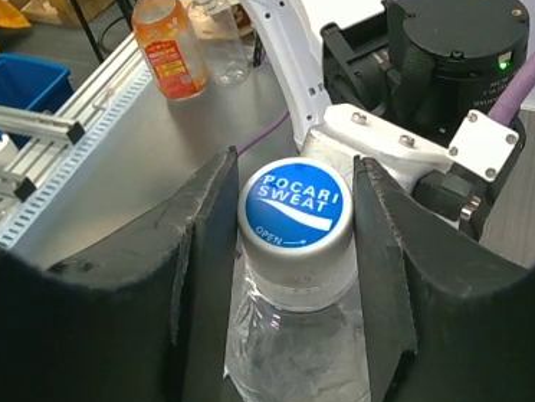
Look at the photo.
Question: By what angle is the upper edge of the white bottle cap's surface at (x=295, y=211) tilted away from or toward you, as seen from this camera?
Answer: Away from me by 28°.

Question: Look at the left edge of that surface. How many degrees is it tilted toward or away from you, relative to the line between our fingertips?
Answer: Away from me by 3°.

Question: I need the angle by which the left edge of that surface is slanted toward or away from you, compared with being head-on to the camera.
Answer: Away from me by 4°.

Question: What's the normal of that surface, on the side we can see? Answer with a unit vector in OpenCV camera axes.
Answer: [-0.10, -0.49, -0.87]

